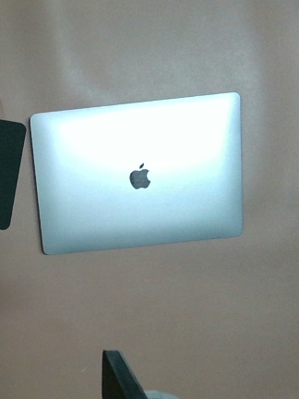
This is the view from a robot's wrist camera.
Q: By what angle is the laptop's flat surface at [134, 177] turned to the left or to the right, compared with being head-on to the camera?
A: To the right by 16 degrees.
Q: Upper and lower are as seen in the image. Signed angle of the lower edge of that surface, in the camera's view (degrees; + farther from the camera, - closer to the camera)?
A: 2
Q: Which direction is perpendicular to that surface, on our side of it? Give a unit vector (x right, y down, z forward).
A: x=0.31, y=0.09, z=-0.95
